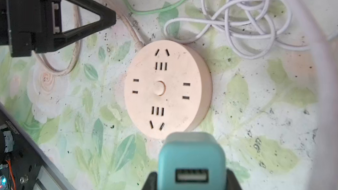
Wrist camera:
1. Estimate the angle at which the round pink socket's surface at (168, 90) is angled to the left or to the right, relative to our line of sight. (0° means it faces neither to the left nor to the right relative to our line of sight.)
left by 30°
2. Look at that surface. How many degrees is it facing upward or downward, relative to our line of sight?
0°
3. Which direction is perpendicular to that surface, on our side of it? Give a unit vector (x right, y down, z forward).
x=-0.50, y=0.01, z=-0.87
